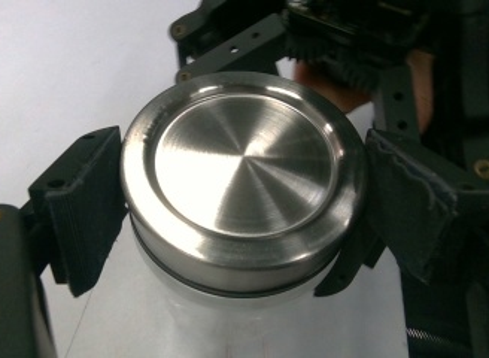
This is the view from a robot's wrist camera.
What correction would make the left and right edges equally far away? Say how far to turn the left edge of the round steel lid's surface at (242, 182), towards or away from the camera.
turn it 5° away from the camera
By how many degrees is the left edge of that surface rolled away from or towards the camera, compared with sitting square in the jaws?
1° towards
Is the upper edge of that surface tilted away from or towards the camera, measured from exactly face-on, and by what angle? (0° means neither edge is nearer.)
29° away
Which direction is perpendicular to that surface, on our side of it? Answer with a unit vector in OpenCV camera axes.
x=0.08, y=-0.49, z=-0.87
